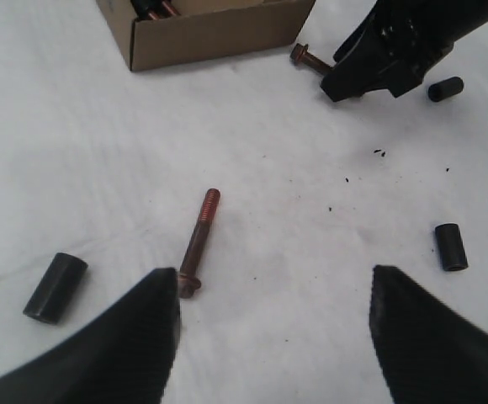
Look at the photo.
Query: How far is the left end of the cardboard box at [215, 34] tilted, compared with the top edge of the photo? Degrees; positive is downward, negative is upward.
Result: 8
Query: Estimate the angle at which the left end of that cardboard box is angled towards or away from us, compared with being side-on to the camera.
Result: 28° towards us
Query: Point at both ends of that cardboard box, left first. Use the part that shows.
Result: [109, 50] and [316, 19]
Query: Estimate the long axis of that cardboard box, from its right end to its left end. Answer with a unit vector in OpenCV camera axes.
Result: x=-0.85, y=0.32, z=-0.41
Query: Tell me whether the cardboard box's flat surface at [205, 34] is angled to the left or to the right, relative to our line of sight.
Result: to the right
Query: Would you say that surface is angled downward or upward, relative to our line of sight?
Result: downward
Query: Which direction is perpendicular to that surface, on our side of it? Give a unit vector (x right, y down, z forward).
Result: x=0.44, y=0.86, z=-0.24
